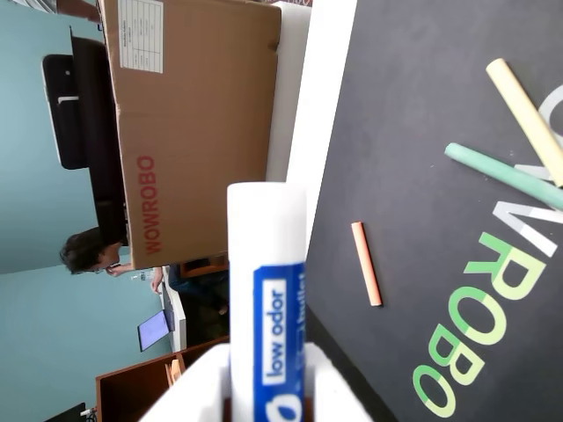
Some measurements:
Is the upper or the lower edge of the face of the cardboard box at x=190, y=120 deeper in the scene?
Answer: The lower edge
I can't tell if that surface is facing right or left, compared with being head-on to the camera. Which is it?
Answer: Right
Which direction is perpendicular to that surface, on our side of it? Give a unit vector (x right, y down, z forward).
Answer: [0.45, 0.44, -0.78]
